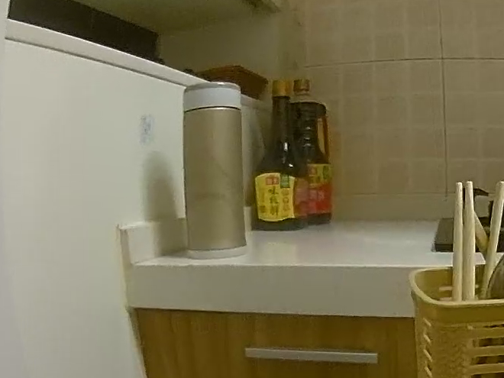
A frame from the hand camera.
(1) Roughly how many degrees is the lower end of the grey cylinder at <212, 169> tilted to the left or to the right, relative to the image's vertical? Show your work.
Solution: Ends: lower <217, 256>; upper <212, 82>
Result: 2° right
